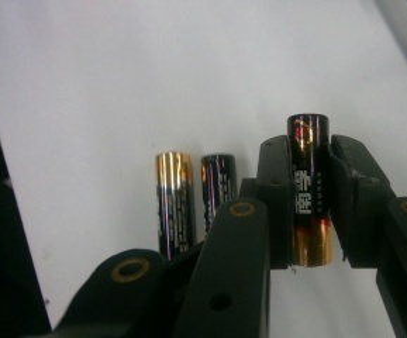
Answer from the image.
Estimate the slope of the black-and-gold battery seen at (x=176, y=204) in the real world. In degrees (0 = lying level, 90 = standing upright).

2 degrees

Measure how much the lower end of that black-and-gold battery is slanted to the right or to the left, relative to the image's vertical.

3 degrees right

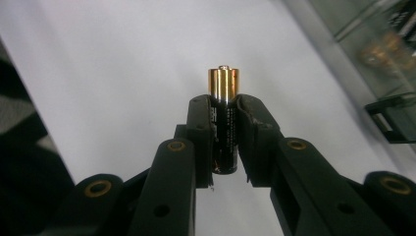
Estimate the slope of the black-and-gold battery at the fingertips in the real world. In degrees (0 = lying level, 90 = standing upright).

10 degrees

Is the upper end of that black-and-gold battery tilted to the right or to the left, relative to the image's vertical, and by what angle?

1 degree left

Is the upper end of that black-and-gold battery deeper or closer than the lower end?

closer

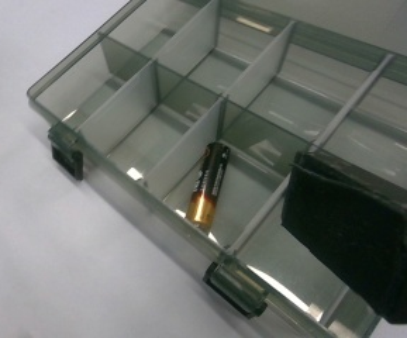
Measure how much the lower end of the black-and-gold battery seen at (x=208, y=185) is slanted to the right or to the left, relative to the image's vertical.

17 degrees left

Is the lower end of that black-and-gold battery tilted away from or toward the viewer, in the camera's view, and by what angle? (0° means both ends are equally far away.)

26 degrees toward

